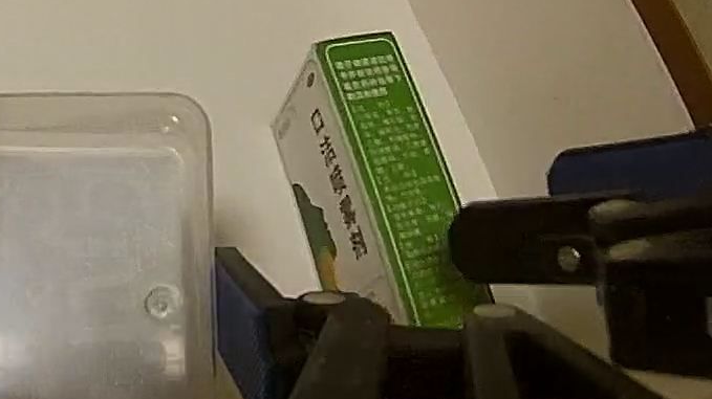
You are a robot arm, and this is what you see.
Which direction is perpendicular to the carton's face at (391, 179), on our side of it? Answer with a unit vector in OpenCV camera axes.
x=0.33, y=-0.38, z=-0.86

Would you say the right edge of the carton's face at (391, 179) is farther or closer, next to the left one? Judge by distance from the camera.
farther

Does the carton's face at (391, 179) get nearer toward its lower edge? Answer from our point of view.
yes

